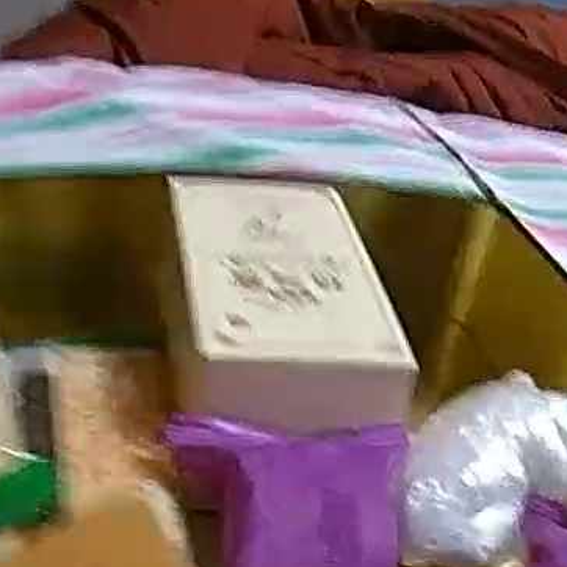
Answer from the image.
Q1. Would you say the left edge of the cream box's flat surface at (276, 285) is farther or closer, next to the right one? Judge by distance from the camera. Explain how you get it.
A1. Normal (right, down, forward): x=0.15, y=-0.85, z=-0.51
Result: Closer.

